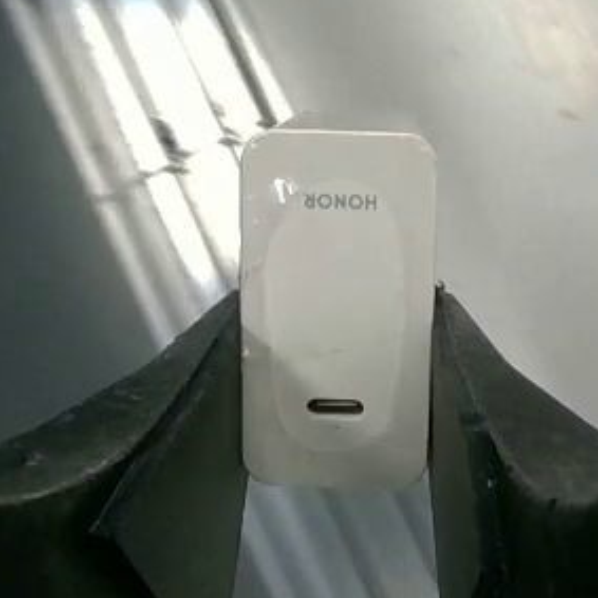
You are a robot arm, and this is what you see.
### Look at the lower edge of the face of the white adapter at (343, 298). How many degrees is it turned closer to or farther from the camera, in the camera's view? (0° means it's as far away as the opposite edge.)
14° farther

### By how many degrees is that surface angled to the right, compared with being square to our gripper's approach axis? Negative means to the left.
1

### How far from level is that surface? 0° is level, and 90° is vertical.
13°

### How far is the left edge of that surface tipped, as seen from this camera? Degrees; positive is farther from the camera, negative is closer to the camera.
2

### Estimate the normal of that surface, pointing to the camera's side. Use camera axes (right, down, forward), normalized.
(-0.08, 0.24, -0.97)

